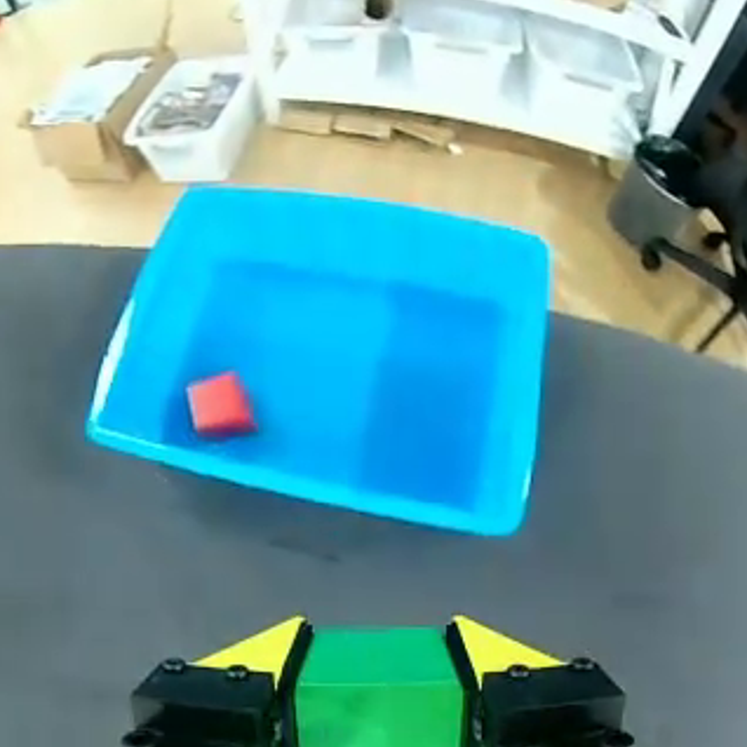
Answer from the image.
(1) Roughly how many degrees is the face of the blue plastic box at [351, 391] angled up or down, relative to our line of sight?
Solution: 19° up
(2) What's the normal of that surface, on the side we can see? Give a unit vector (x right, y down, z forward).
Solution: [-0.02, -0.35, -0.94]
